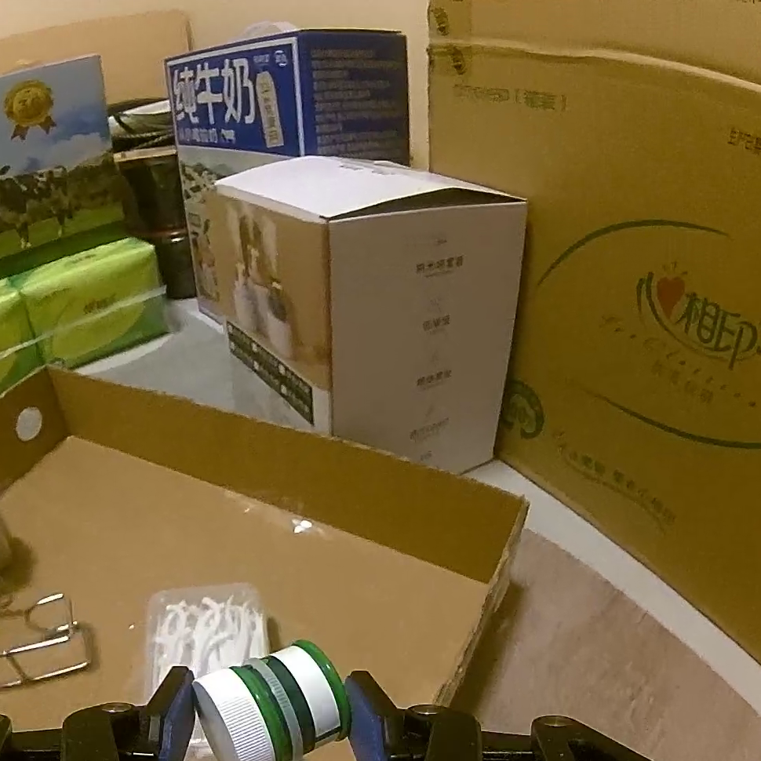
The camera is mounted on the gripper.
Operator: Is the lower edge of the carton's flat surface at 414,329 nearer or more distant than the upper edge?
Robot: more distant
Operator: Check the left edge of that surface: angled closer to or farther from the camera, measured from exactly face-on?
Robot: closer
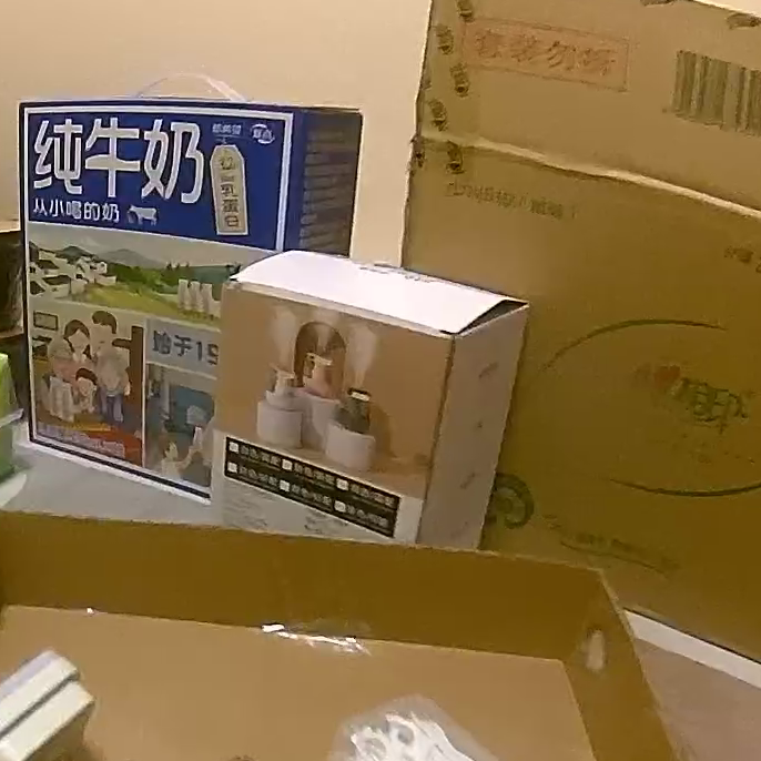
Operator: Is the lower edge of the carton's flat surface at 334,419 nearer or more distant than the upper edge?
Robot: more distant
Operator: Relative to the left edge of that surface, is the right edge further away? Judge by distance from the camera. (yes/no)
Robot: no
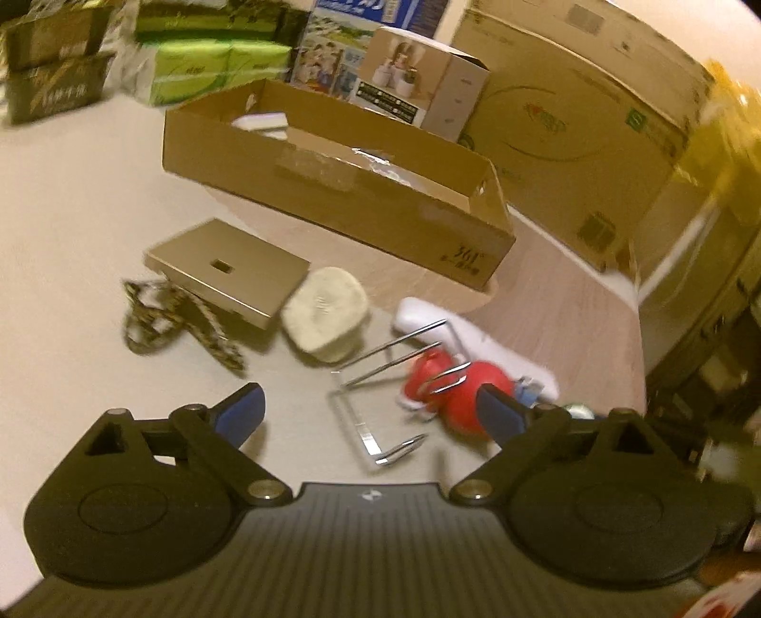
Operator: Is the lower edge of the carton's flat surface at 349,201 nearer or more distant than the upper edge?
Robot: more distant
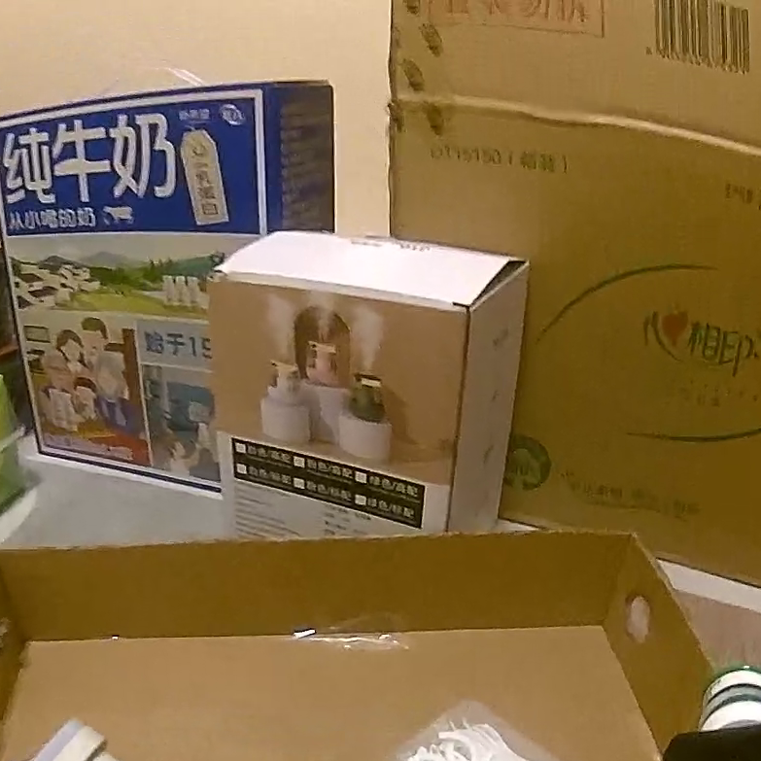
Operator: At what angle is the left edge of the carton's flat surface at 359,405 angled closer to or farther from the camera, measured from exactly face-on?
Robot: farther by 25°
